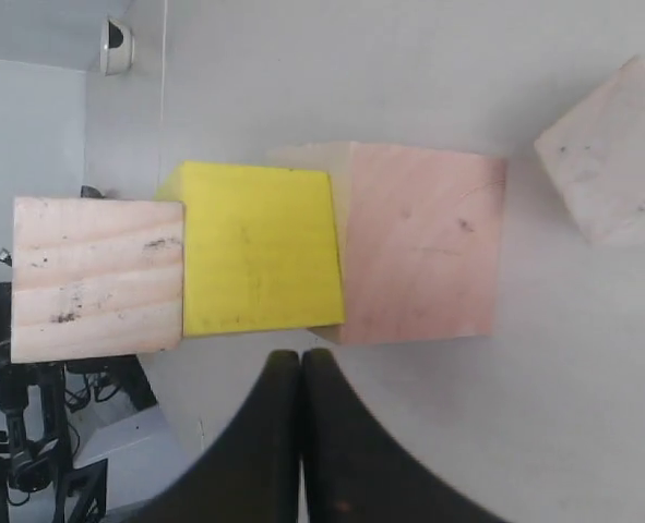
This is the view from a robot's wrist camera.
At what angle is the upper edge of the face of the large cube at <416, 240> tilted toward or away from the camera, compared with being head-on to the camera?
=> 9 deg toward the camera
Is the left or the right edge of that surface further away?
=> the right edge
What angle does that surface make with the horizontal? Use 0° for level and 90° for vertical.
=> 89 deg
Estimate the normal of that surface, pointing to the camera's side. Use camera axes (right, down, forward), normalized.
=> (0.50, 0.15, -0.85)
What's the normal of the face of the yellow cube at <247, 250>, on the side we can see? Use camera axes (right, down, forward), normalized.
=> (0.47, 0.08, -0.88)
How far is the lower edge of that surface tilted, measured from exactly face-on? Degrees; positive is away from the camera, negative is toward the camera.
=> 4
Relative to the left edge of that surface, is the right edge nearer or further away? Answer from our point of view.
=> further away
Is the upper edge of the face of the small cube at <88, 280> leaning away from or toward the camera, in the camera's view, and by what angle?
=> 12 deg toward the camera
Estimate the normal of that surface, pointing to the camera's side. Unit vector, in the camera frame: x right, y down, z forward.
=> (0.48, 0.17, -0.86)
